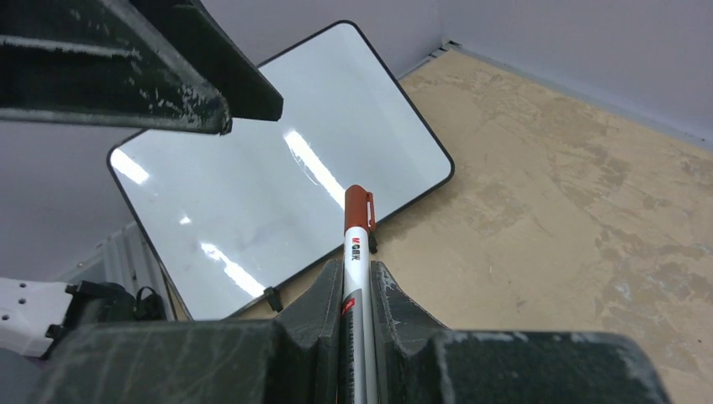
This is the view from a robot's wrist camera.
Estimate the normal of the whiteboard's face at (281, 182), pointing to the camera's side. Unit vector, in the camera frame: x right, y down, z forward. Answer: (0.01, -0.19, -0.98)
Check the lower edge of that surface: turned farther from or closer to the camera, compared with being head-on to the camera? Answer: closer
